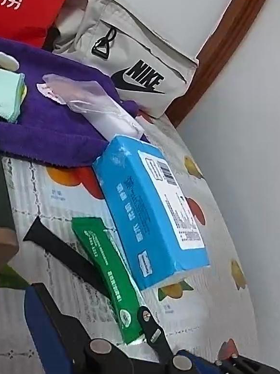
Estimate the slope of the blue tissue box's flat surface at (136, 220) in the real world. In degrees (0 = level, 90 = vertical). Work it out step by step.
Normal (right, down, forward): x=-0.62, y=-0.06, z=-0.78
Up: x=0.68, y=-0.59, z=-0.44
Result: 87 degrees.
